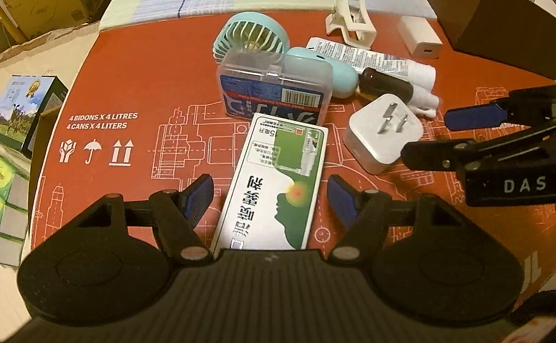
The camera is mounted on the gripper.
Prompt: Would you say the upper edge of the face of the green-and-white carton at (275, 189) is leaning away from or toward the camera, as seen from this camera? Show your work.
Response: Normal (right, down, forward): (0.03, -0.34, -0.94)
Result: Away.

